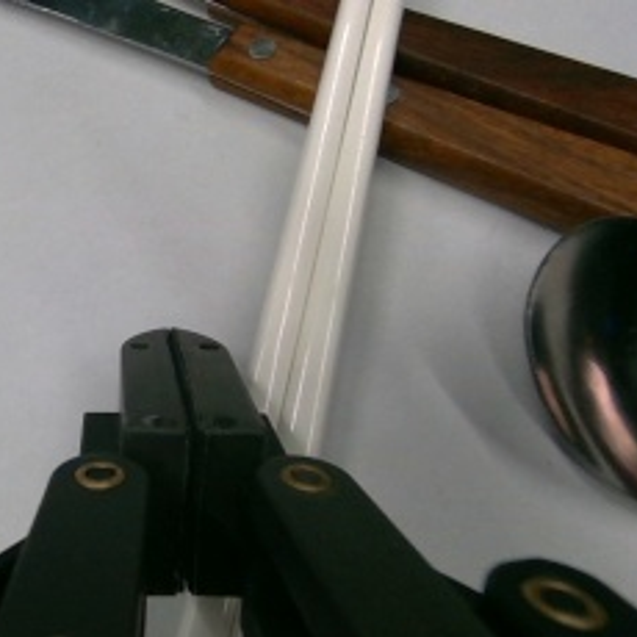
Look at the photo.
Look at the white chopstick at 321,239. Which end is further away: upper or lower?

the upper end

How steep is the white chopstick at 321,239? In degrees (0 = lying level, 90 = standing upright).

10 degrees

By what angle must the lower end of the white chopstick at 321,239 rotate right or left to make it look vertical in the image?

turn it 12 degrees right

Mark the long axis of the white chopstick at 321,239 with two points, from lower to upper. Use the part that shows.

276,447 and 372,0

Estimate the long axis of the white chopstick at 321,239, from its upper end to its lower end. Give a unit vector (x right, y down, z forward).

(-0.19, 0.95, -0.26)

